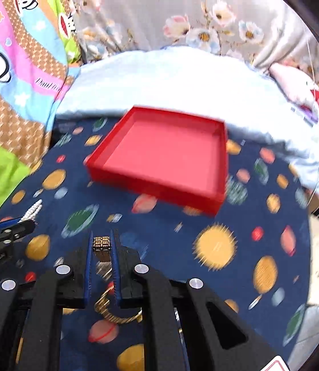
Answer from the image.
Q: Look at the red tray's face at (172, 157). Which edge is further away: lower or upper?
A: upper
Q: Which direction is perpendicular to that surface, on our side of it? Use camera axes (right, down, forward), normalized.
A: x=0.03, y=-0.63, z=-0.78
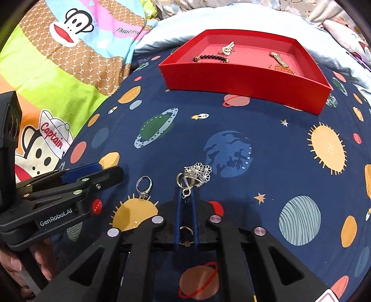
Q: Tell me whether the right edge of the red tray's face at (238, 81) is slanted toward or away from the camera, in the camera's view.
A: toward
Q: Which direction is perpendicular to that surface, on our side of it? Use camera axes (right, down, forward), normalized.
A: x=-0.38, y=0.85, z=-0.37
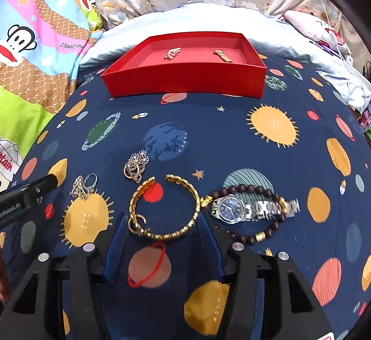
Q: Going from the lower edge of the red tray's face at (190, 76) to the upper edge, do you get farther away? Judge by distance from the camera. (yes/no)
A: no
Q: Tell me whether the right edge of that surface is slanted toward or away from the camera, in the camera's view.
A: toward
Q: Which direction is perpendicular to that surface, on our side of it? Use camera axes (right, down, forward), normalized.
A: x=-0.19, y=0.87, z=-0.45
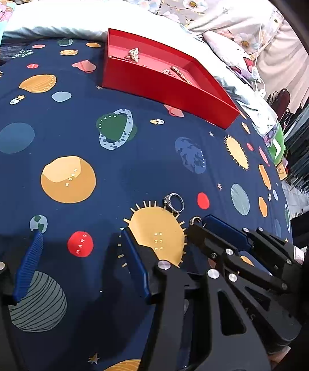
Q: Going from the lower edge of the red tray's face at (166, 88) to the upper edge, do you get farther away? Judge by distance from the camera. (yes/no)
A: no
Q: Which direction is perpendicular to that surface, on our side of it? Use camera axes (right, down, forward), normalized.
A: x=0.06, y=0.90, z=-0.43
